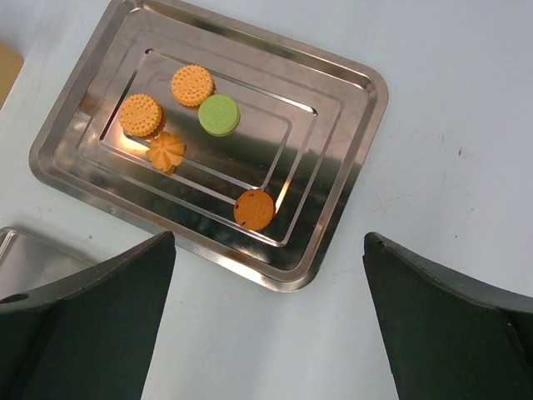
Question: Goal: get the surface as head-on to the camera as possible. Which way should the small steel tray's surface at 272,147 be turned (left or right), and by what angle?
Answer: Turn it 4 degrees right.

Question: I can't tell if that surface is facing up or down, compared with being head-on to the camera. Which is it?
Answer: Up.

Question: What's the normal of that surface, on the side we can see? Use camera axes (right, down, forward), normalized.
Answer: (-0.08, -0.17, -0.98)

